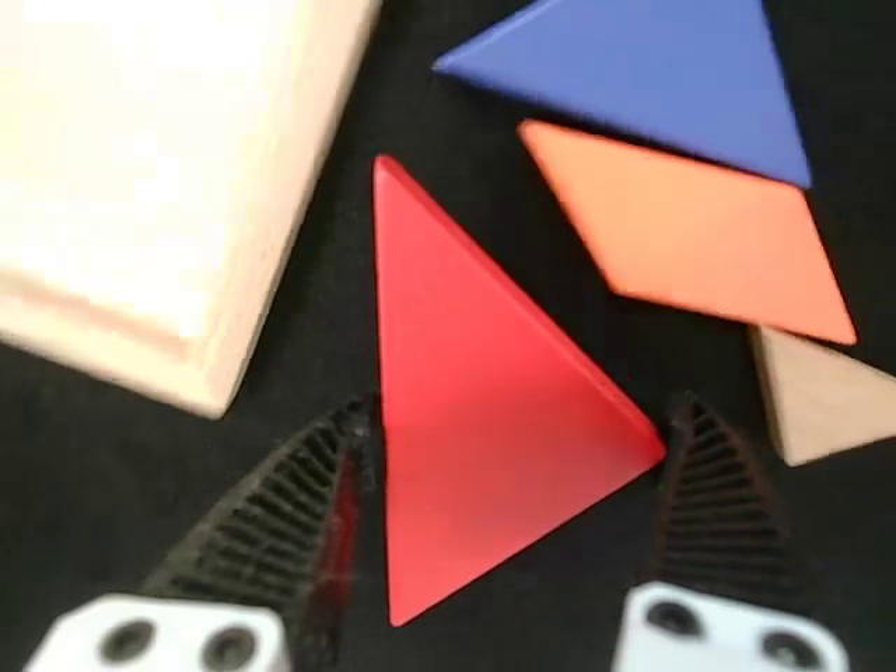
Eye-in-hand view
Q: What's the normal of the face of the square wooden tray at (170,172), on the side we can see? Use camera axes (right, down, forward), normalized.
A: x=0.00, y=0.44, z=-0.90
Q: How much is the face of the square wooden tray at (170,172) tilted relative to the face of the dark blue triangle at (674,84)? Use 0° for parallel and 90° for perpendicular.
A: 2°
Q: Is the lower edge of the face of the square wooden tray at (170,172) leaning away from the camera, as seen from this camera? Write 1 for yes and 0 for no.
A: 1
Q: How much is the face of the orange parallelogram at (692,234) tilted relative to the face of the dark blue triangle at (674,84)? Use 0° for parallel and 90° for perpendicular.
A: 2°
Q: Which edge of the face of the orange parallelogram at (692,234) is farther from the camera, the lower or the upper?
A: lower
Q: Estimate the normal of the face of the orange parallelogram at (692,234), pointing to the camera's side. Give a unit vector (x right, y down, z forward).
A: x=0.02, y=0.44, z=-0.90
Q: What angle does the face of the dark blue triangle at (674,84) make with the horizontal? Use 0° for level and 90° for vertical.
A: 2°
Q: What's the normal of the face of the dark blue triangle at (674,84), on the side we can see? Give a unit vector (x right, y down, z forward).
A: x=0.00, y=0.47, z=-0.88
